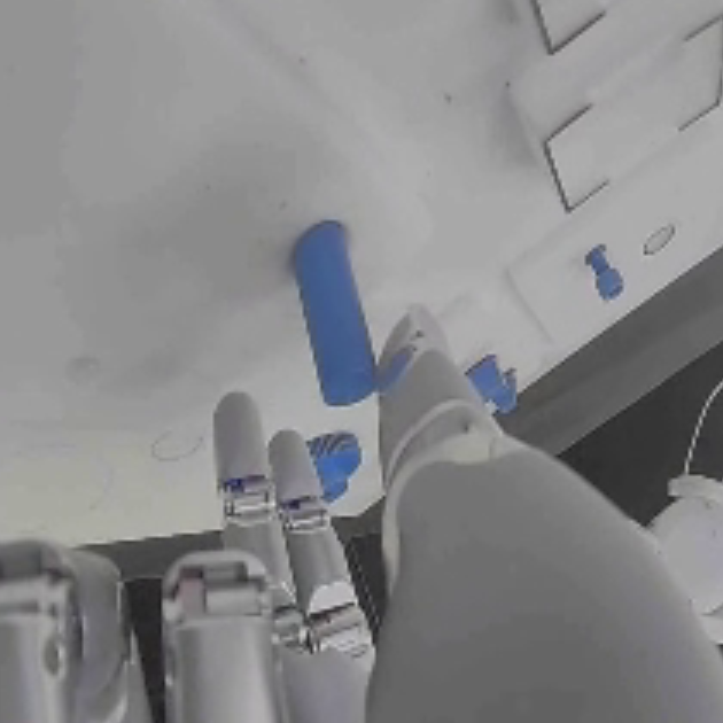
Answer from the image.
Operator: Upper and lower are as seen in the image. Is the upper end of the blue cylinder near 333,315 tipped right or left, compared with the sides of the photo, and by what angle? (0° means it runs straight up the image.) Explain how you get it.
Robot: Ends: upper 314,225; lower 353,403
Result: 12 degrees left
